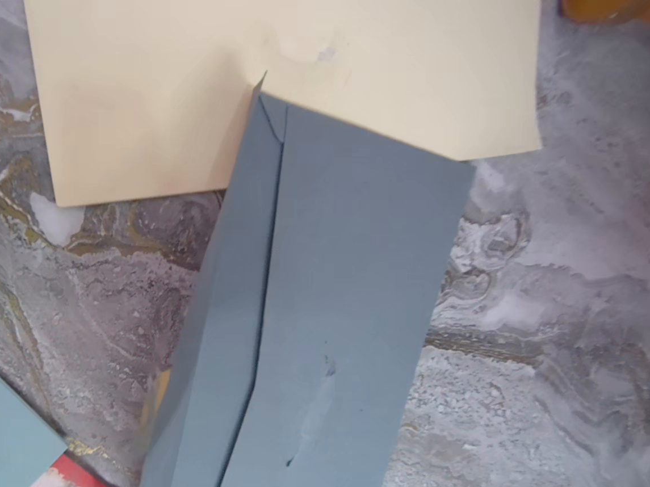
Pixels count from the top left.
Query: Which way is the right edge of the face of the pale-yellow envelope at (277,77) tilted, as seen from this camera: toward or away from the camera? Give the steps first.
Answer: Normal (right, down, forward): [0.52, -0.04, -0.85]
Result: Away
